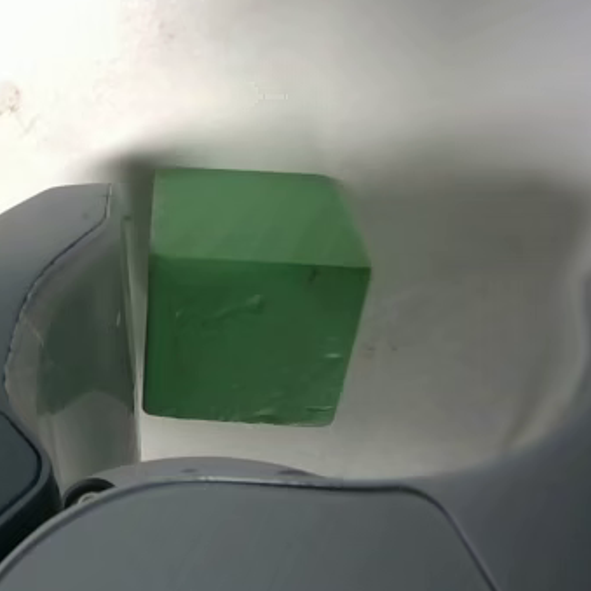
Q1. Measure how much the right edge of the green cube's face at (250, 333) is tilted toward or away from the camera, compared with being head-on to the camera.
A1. 4 degrees away.

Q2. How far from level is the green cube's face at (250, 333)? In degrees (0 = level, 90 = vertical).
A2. 7 degrees.

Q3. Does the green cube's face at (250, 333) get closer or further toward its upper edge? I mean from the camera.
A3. Closer.

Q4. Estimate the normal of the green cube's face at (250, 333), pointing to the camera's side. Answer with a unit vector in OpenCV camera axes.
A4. (0.12, 0.46, -0.88)

